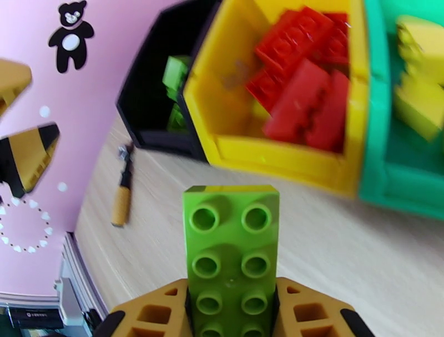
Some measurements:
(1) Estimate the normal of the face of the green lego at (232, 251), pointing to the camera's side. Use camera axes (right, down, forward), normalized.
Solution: [-0.03, 0.03, -1.00]
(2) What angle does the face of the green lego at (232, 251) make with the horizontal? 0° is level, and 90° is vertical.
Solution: 36 degrees
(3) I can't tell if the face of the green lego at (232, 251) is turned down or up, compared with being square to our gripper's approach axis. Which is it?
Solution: Up
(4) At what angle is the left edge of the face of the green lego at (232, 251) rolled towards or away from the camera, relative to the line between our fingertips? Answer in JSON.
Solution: {"direction": "none", "degrees": 0}
